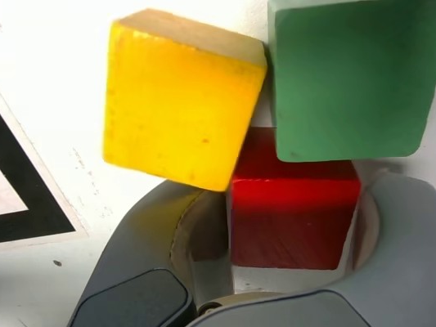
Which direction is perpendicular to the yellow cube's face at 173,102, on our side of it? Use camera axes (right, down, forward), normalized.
x=-0.08, y=0.46, z=-0.89
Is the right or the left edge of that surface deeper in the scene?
The left edge.
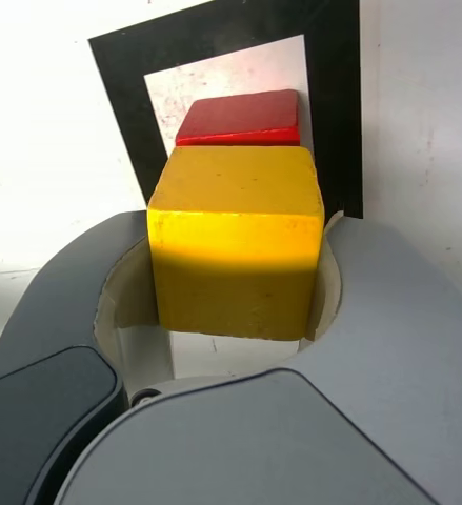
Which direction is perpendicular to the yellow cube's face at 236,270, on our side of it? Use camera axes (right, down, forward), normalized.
x=-0.07, y=0.52, z=-0.85
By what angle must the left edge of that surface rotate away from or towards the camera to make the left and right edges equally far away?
Turn it towards the camera by 4 deg.
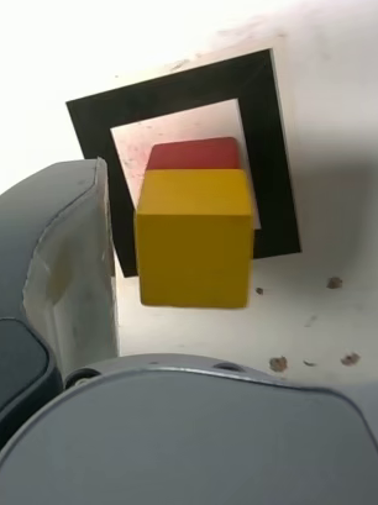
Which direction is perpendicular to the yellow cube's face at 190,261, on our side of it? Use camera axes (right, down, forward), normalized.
x=-0.05, y=0.51, z=-0.86
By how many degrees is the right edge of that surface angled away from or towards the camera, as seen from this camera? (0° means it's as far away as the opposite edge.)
Towards the camera by 3 deg.
